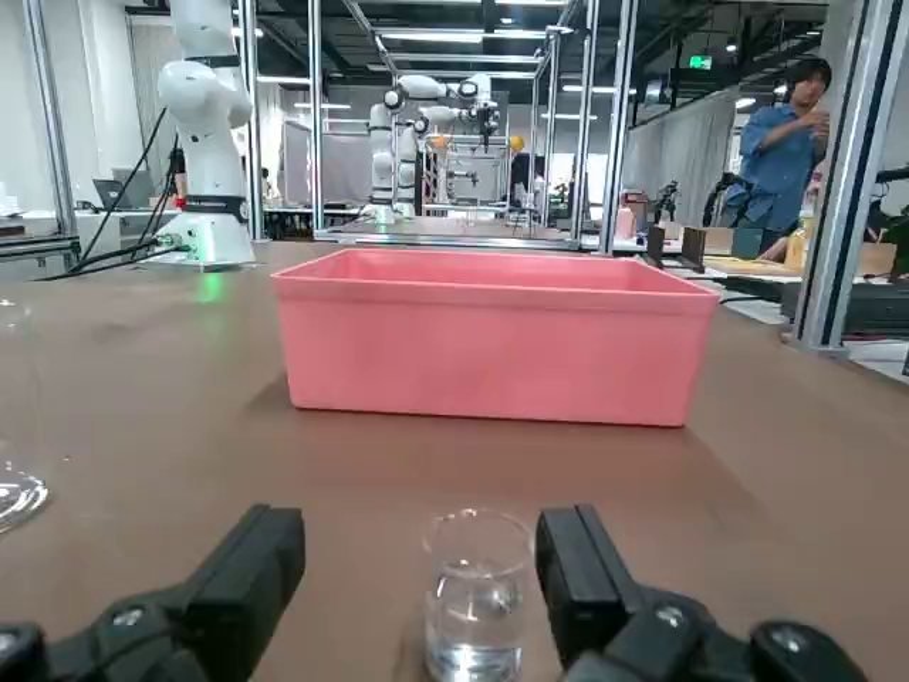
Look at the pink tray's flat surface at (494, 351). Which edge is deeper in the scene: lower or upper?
Lower
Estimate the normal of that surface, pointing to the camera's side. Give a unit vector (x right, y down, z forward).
[-0.05, 0.33, -0.94]
